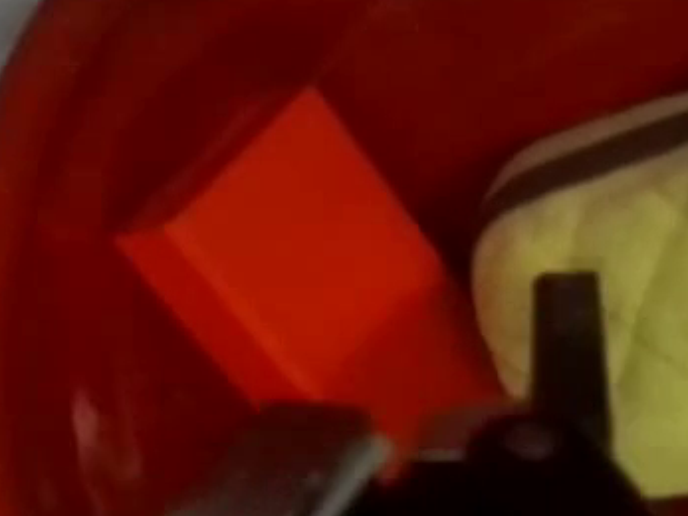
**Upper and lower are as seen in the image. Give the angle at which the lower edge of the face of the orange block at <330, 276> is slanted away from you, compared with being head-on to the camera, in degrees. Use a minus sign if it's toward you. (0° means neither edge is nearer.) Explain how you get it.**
Normal (right, down, forward): x=0.51, y=-0.12, z=-0.85
Result: -7

